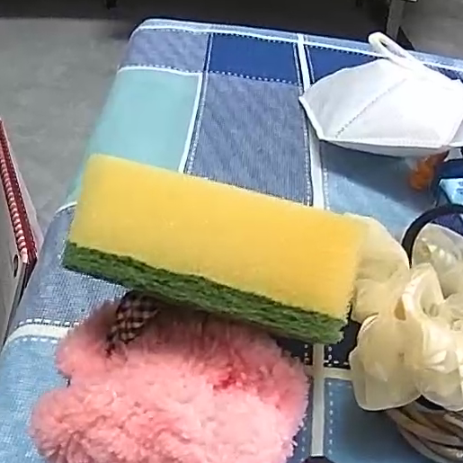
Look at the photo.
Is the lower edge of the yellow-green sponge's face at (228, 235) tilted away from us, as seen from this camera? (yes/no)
No.
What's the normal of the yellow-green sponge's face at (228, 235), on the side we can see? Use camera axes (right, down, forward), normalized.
(0.01, -0.26, -0.97)
